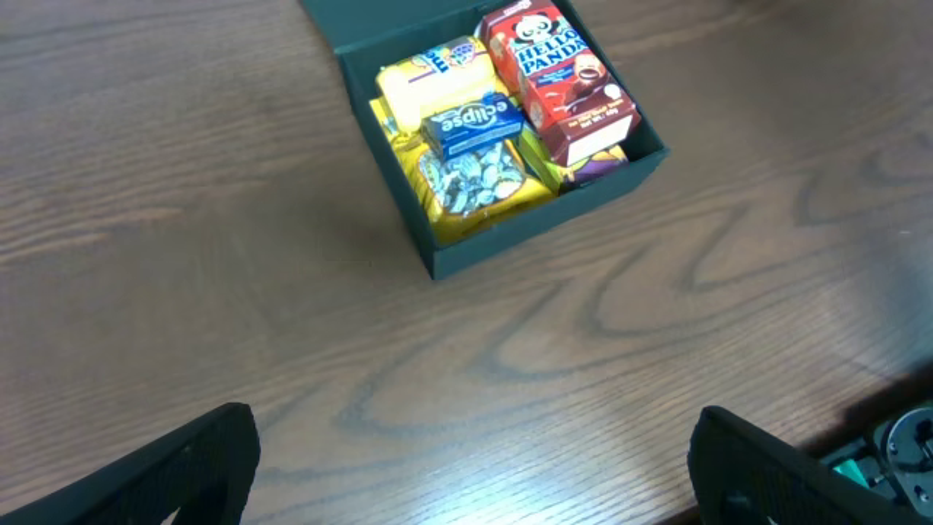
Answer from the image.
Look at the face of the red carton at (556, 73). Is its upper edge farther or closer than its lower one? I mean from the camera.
Farther
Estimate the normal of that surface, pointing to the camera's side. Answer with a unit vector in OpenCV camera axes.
(-0.11, -0.34, -0.94)
